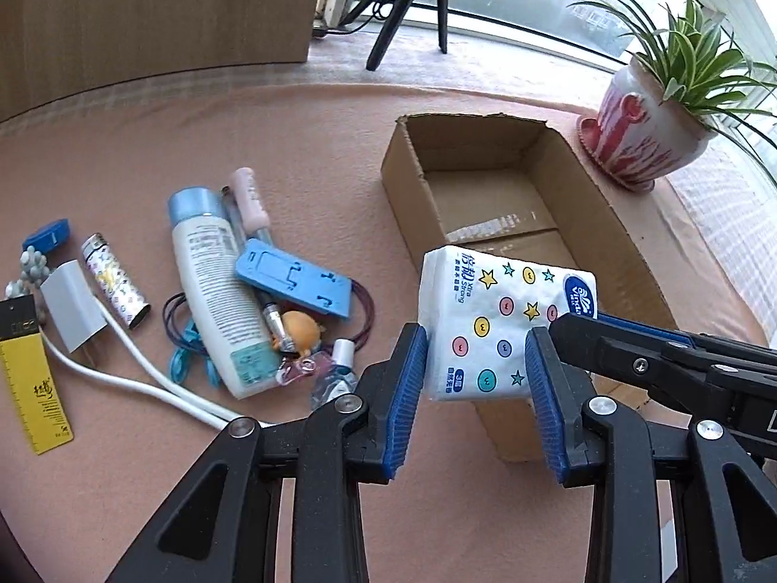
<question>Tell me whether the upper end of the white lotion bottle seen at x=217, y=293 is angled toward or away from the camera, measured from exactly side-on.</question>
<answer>away</answer>
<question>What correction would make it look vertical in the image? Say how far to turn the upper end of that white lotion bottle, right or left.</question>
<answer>turn it right by 18°</answer>
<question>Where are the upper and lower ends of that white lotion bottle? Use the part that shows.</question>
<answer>x=190, y=187 and x=258, y=394</answer>
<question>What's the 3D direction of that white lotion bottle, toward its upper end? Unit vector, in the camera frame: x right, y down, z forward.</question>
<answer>x=-0.49, y=-0.83, z=0.26</answer>
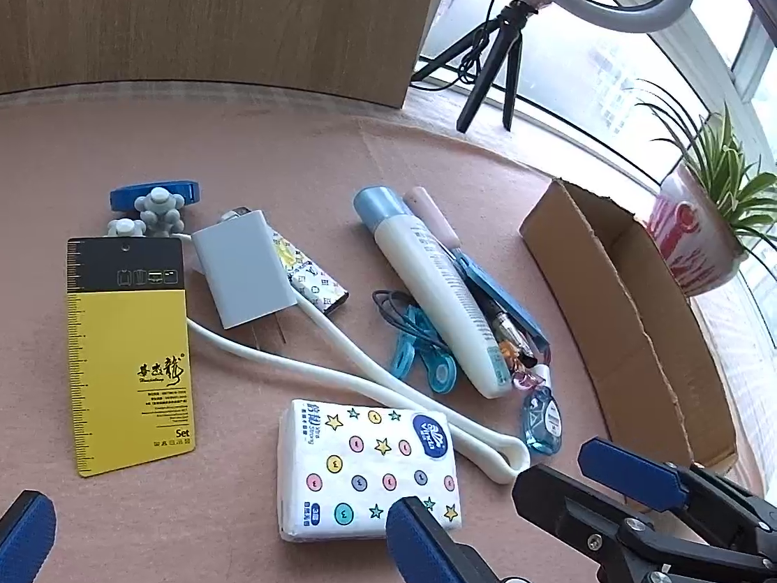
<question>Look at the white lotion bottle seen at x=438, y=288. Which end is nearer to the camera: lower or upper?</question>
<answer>lower</answer>
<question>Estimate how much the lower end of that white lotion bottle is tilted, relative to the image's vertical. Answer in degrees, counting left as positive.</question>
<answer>-33</answer>
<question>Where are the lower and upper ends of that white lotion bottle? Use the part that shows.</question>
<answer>x=501, y=396 and x=364, y=187</answer>
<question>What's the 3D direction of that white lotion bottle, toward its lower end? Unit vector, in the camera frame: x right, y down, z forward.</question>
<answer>x=0.48, y=0.77, z=-0.41</answer>
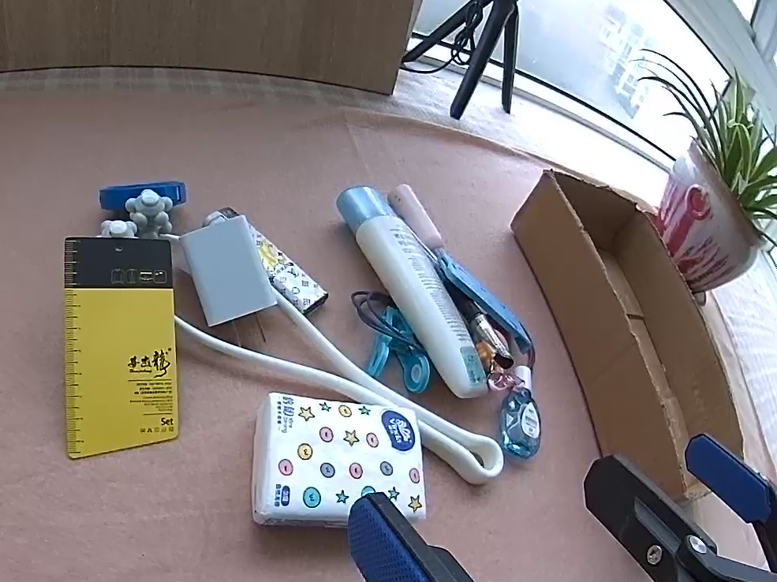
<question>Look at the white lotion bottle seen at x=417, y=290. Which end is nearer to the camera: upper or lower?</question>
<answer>lower</answer>
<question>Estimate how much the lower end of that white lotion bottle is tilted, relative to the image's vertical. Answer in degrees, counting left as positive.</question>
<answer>-31</answer>
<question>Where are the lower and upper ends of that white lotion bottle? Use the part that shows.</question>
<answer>x=475, y=398 and x=349, y=187</answer>
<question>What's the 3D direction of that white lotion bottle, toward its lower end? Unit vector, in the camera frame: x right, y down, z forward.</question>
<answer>x=0.47, y=0.78, z=-0.41</answer>
